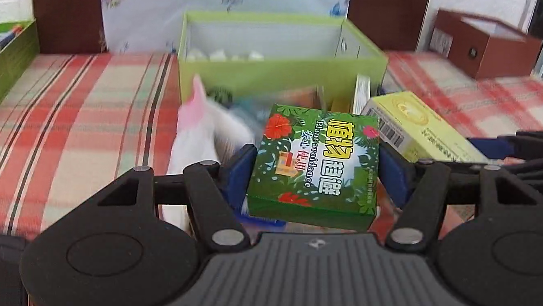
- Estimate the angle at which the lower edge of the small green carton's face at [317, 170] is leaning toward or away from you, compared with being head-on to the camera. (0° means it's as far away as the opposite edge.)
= 28 degrees toward me
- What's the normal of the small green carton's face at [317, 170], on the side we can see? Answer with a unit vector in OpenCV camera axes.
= [-0.06, -0.52, -0.85]
